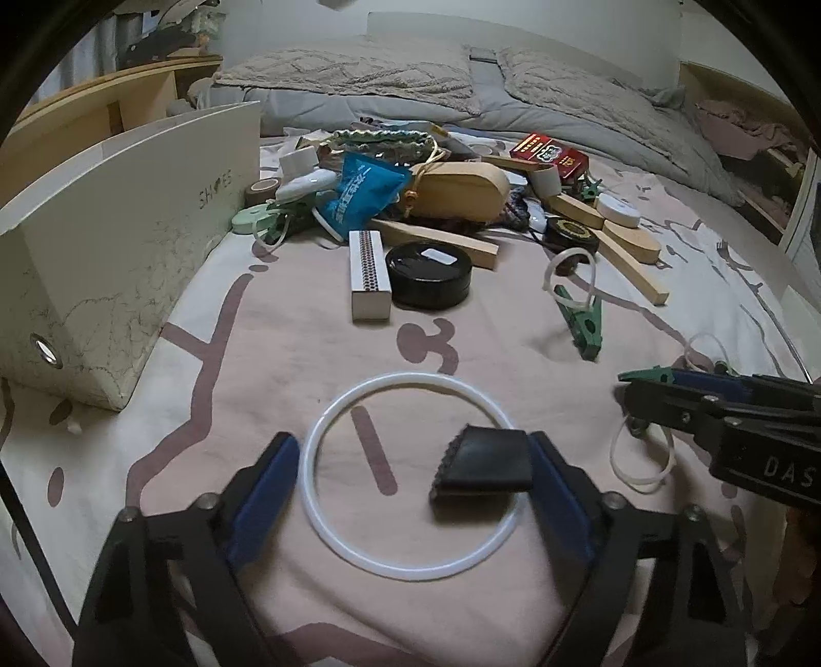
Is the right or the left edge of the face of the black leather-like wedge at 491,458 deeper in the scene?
Right
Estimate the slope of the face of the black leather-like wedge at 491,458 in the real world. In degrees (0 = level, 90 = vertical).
4 deg
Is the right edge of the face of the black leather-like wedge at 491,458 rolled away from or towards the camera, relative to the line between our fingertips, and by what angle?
4 deg away
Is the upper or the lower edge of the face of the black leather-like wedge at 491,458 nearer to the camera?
Lower
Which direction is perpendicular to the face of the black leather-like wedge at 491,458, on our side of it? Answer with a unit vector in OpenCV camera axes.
[0.09, -0.70, -0.71]
